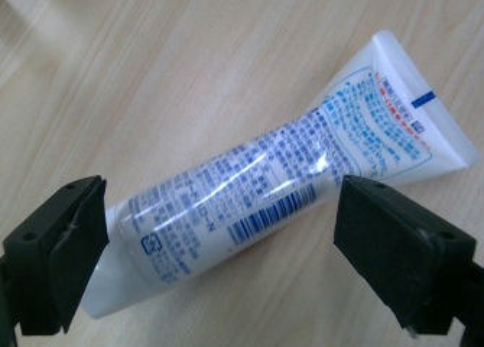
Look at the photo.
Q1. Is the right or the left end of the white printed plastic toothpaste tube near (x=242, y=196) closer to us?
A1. Left

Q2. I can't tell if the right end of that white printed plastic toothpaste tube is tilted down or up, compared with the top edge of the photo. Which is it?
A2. Up

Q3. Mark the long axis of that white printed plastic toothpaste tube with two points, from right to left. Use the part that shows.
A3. (x=430, y=87) and (x=76, y=292)

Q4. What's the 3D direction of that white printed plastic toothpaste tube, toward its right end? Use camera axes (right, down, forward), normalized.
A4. (0.85, -0.49, 0.21)

